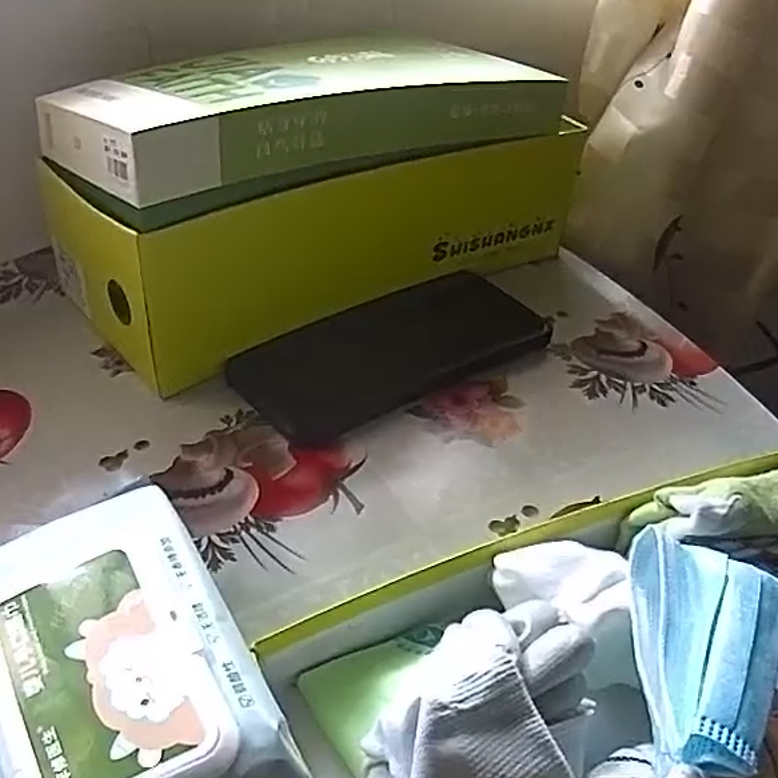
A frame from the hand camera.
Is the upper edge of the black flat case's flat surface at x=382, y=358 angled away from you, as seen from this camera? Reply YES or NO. YES
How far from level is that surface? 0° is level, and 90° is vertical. 1 deg
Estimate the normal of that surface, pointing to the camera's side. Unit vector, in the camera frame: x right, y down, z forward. [0.05, -0.76, -0.65]
